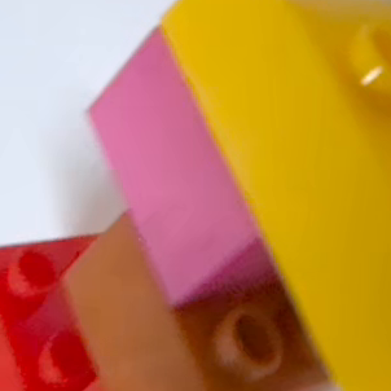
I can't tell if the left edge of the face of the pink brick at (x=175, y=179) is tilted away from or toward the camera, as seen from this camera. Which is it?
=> away
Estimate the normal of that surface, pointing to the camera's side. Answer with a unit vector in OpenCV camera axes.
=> (-0.63, 0.11, -0.76)
